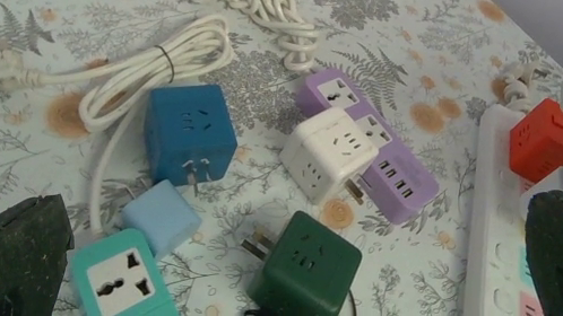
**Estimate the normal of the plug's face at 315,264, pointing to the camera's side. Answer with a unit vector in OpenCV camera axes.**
(0.30, -0.53, -0.79)

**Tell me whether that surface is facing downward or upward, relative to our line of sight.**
Upward

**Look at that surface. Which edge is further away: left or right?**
The right edge

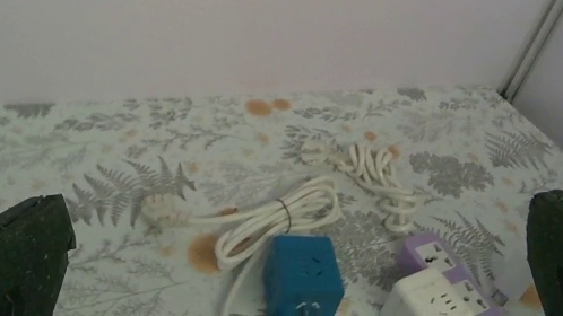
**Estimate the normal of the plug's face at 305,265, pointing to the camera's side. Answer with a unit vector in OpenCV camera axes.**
(0.20, -0.71, -0.68)

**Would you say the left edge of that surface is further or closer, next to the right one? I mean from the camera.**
Closer

